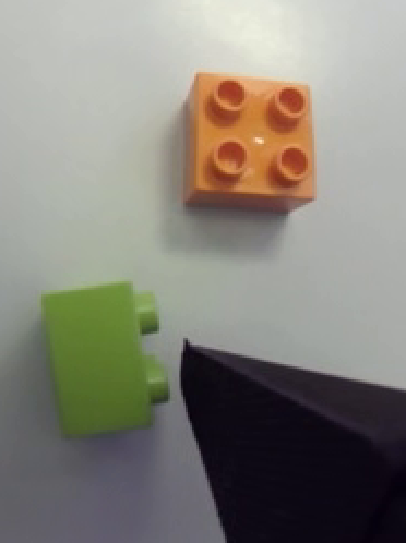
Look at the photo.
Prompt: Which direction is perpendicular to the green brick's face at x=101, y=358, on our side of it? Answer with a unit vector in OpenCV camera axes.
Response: (0.21, -0.04, -0.98)

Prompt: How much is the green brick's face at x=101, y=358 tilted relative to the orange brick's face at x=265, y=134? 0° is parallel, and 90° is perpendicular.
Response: 1 degree

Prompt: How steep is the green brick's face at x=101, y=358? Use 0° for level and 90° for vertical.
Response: 1 degree

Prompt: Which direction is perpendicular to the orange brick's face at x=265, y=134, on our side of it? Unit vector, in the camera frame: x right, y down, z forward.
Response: (0.20, -0.05, -0.98)

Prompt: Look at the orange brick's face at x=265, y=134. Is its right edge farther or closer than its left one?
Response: farther

